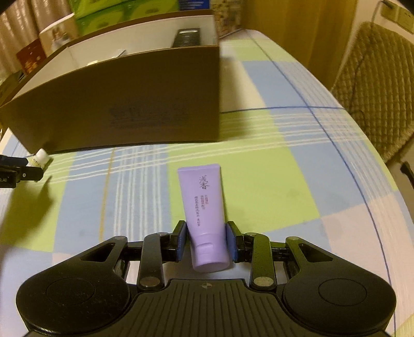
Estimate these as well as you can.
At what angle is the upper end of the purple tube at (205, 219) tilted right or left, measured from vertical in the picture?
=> 7 degrees left
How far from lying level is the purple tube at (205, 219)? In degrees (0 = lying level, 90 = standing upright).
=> 1 degree
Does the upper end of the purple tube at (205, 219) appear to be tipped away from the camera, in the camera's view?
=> yes
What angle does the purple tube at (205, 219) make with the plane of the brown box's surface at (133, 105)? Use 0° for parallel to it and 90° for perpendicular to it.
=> 83 degrees
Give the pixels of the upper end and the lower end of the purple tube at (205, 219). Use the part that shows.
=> (199, 165) and (211, 272)
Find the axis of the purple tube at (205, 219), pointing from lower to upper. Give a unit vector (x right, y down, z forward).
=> x=-0.11, y=-0.82, z=0.56
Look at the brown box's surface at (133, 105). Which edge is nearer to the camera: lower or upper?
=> upper
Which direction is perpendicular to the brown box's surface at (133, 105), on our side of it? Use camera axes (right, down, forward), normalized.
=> x=-0.01, y=0.83, z=-0.56
